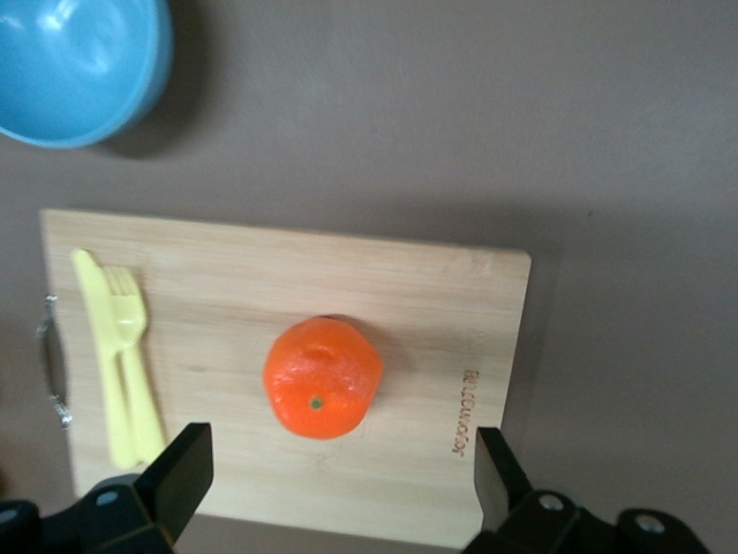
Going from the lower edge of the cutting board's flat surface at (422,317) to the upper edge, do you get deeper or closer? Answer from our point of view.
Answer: Closer.
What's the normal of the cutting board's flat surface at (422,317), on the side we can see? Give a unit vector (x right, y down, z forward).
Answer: x=-0.08, y=0.25, z=-0.96
